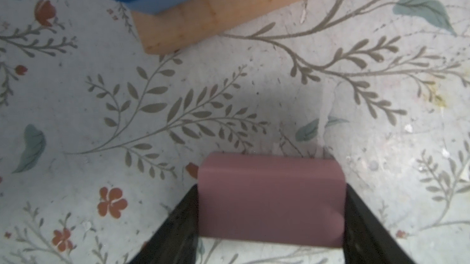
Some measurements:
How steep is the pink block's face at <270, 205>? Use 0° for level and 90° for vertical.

4 deg

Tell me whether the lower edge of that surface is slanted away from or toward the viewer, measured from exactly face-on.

Away

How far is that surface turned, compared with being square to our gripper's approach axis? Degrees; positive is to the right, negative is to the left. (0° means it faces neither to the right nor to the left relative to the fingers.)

-5

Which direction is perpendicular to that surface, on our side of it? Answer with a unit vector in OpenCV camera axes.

[-0.22, 0.25, -0.94]

